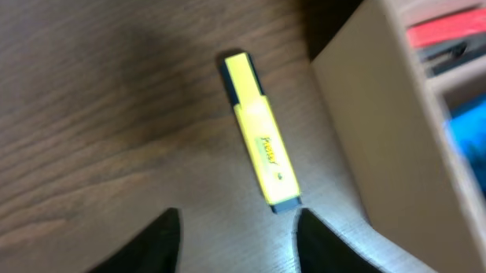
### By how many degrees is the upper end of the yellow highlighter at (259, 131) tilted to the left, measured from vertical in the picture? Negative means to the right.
19

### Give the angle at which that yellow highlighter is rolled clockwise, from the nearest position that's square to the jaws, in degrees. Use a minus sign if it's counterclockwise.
-22

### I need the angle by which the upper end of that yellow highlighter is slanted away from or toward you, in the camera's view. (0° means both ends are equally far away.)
1 degree toward.

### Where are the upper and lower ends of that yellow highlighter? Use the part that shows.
(233, 55) and (286, 210)

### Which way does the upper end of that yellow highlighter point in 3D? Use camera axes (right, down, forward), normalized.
(-0.32, -0.95, 0.00)

